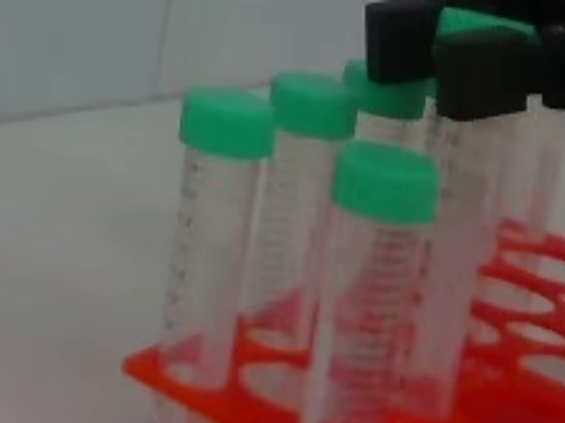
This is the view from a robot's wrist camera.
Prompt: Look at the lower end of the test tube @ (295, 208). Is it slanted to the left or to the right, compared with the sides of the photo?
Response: To the left.

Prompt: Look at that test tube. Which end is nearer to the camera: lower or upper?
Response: The upper end.

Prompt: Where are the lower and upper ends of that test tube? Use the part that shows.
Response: (270, 346) and (319, 75)

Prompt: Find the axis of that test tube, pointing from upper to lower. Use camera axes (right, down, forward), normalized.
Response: x=-0.20, y=0.91, z=0.35

